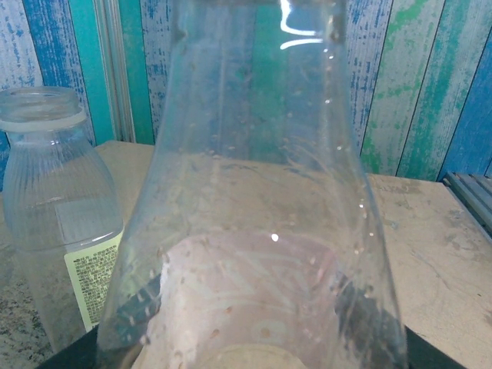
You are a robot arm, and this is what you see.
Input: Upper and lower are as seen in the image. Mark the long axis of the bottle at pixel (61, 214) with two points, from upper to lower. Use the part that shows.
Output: (43, 86) and (80, 342)
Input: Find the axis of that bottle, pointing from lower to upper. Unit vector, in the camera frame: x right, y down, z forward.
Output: (0.05, -0.96, -0.29)
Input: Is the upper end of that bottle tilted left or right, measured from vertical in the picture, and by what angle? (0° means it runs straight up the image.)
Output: 8° left.
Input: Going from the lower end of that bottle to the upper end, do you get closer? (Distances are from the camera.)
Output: Yes.
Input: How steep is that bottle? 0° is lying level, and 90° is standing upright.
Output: 81°.
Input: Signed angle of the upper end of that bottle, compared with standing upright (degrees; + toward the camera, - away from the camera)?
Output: -7
